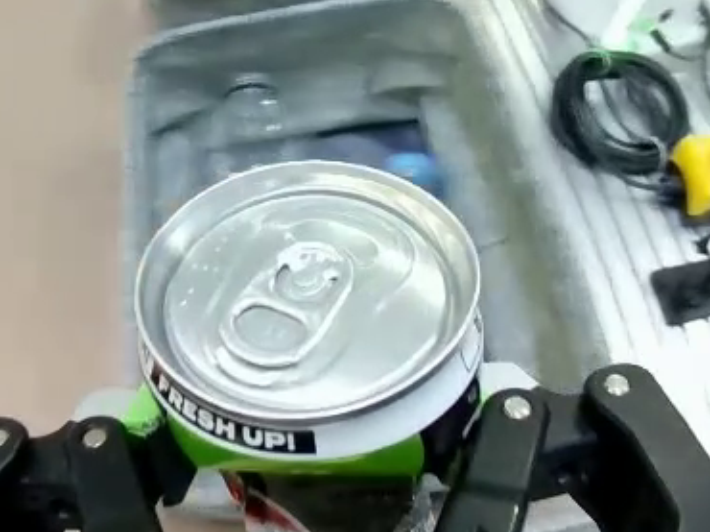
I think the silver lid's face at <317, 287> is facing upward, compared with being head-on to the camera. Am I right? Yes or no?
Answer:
Yes.
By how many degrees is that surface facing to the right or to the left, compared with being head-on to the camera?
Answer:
Left by 3 degrees.
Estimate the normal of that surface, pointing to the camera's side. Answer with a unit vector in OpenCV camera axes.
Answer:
[0.00, -0.54, -0.84]
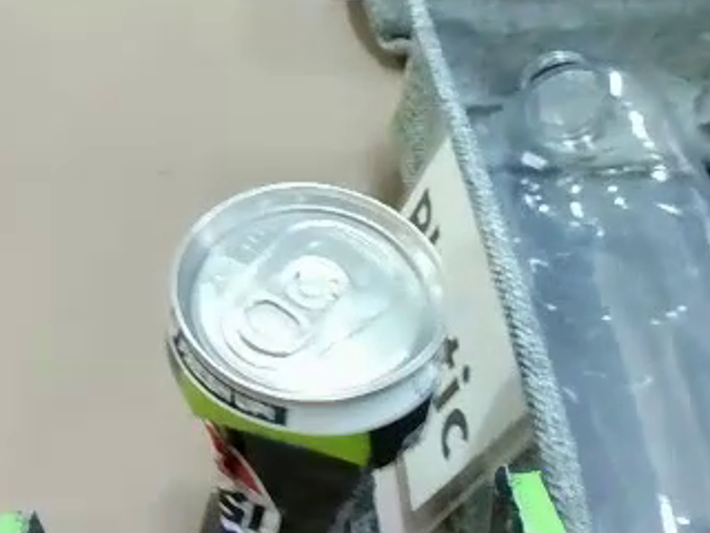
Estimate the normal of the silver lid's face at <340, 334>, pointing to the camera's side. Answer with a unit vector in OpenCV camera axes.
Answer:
[0.12, -0.60, -0.79]
